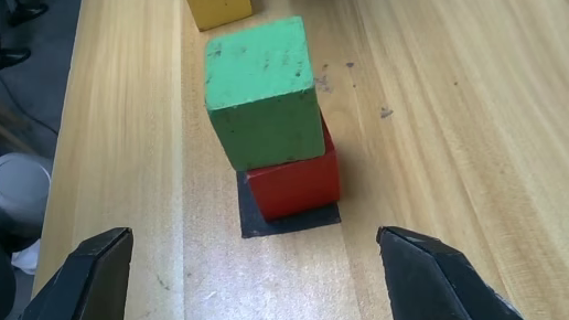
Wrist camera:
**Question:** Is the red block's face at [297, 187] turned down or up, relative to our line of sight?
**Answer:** Down.

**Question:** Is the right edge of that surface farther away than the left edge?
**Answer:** Yes.

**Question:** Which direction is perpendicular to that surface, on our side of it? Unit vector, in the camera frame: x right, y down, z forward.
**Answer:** (0.21, 0.74, -0.64)

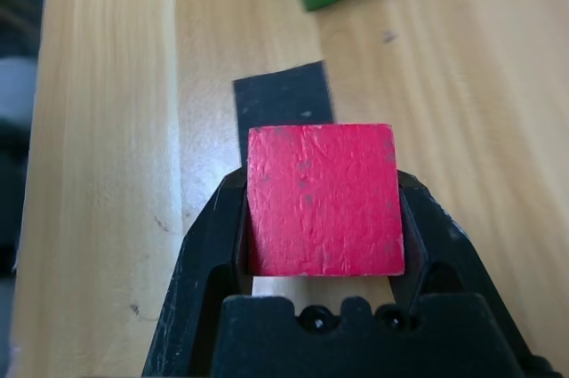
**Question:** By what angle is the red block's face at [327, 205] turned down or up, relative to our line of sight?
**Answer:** Up by 8 deg.

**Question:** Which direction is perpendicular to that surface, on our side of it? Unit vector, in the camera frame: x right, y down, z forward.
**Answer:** (-0.04, -0.19, -0.98)

